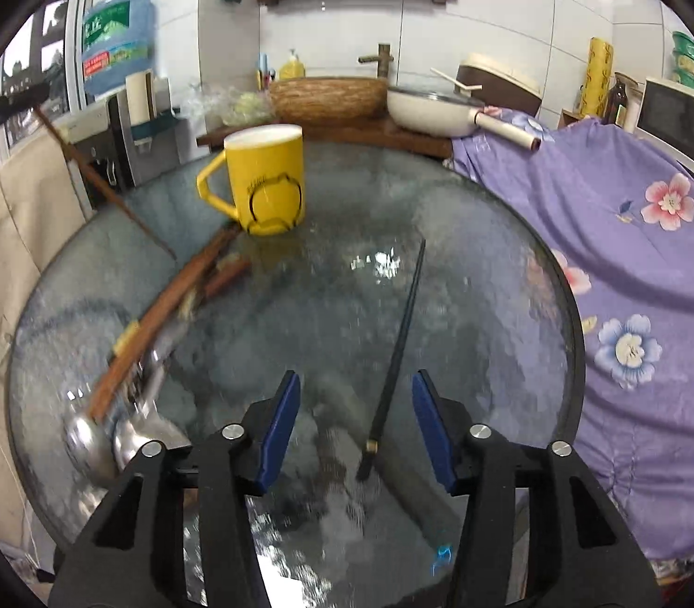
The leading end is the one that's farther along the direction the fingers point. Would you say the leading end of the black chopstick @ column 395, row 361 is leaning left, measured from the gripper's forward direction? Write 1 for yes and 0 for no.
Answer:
0
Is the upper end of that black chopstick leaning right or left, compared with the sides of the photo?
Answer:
Right.
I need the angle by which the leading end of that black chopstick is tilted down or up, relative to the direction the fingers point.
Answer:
31° up.
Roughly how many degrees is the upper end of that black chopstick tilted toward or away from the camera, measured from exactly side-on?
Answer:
41° away from the camera.
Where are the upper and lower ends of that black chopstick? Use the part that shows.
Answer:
column 424, row 238 and column 360, row 481
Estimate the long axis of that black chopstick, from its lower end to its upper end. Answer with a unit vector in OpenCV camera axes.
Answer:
(0.31, -0.69, 0.65)
